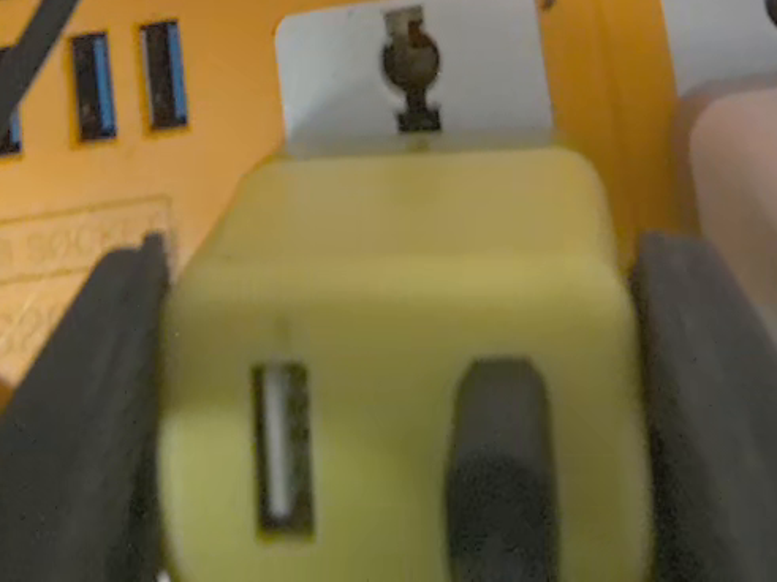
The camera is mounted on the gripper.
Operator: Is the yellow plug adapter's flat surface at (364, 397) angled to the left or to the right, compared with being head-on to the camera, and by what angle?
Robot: left by 1 deg
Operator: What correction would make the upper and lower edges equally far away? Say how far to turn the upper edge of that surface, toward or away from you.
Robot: turn it away from me by 22 deg
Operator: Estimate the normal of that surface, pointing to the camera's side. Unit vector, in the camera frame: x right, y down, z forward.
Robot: x=0.00, y=0.31, z=-0.95
